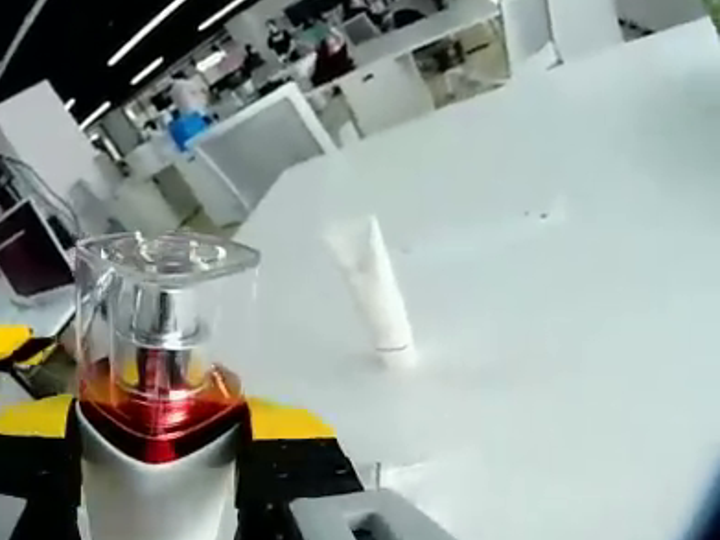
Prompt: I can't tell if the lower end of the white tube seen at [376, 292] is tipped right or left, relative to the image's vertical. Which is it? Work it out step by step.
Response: Ends: lower [401, 367]; upper [346, 218]
Result: Right

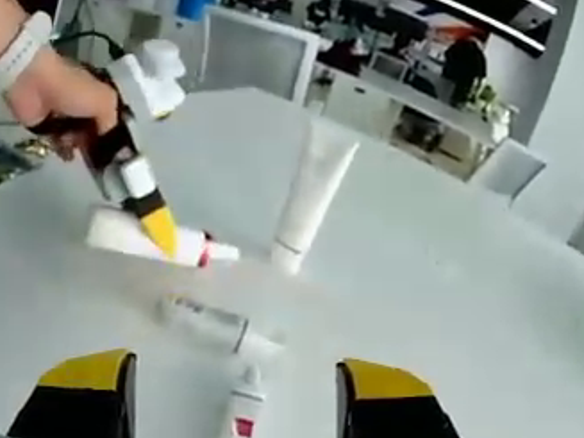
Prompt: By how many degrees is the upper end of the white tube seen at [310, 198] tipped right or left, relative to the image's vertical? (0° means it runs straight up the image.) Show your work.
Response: Ends: upper [338, 127]; lower [279, 269]
Result: 22° right

